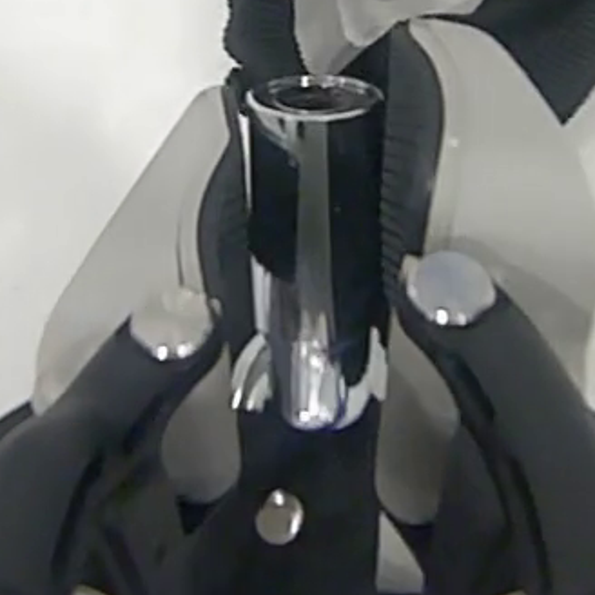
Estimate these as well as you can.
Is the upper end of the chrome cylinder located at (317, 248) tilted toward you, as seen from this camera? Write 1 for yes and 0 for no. 1
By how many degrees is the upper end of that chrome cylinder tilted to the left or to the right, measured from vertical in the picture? To the left by 3°
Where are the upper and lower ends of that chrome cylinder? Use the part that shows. (309, 76) and (326, 430)
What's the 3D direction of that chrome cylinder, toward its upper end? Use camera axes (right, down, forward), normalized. (-0.05, -0.96, -0.28)
